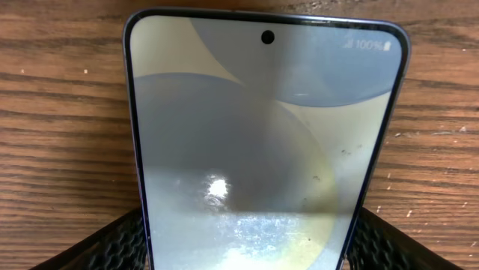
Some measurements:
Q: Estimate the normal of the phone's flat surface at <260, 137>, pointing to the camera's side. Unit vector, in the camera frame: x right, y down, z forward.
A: (-0.02, 0.39, -0.92)
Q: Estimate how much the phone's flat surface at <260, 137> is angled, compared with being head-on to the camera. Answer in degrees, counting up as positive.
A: -24
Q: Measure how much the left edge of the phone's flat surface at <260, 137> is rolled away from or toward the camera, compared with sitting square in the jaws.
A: 1° away.
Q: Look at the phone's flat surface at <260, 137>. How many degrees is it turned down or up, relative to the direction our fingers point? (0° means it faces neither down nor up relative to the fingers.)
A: 3° up.
